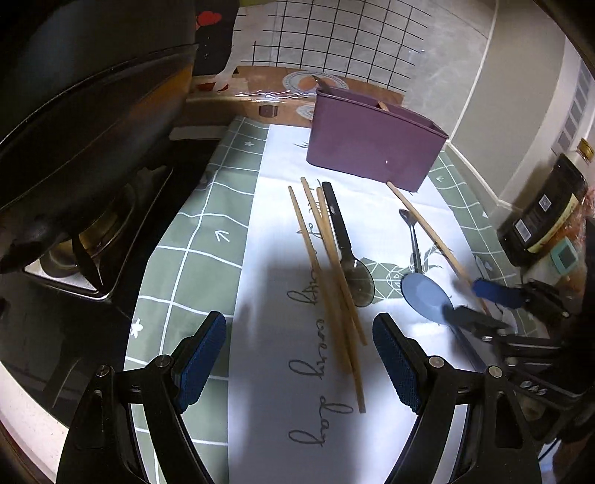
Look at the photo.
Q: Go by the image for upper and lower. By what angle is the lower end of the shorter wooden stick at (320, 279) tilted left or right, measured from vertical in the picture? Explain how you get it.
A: Ends: lower (349, 372); upper (289, 186)
Result: Right by 18°
